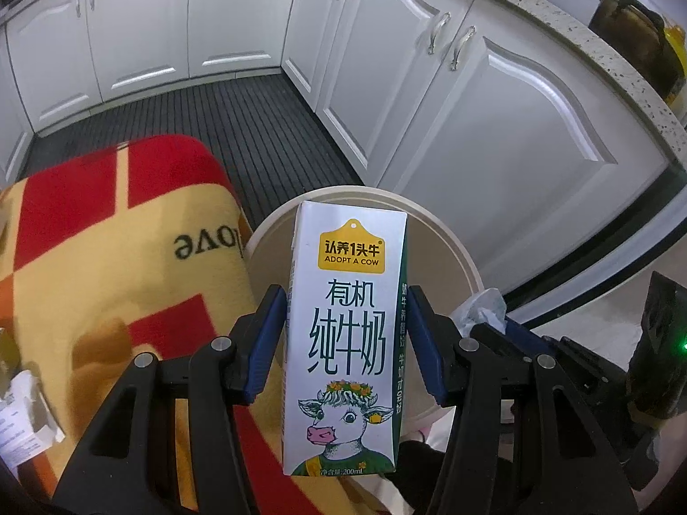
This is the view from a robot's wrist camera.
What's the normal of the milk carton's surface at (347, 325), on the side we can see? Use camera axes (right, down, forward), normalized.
(0.08, -0.31, -0.95)

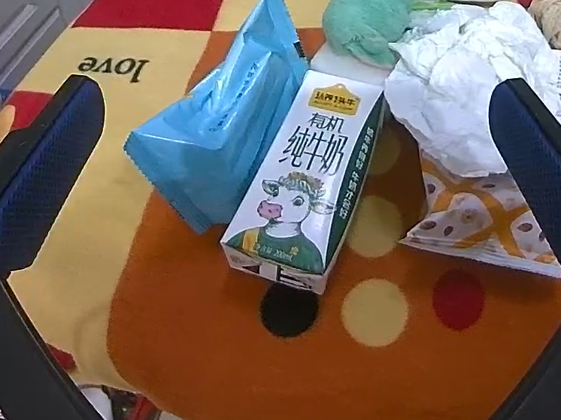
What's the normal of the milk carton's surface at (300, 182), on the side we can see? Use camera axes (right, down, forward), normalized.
(-0.06, -0.47, -0.88)

